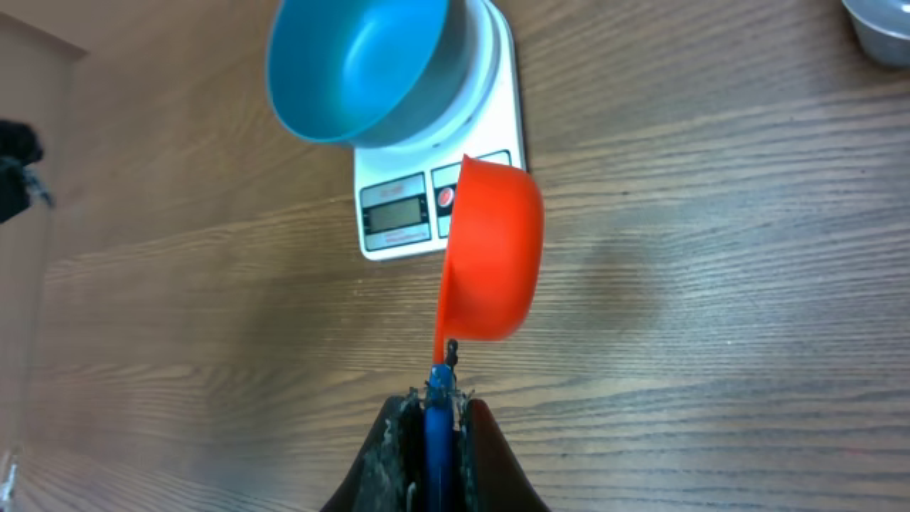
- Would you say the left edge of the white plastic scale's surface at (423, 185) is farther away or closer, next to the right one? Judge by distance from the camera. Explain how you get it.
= Normal (right, down, forward): (-0.48, -0.03, -0.88)
Result: Farther away.
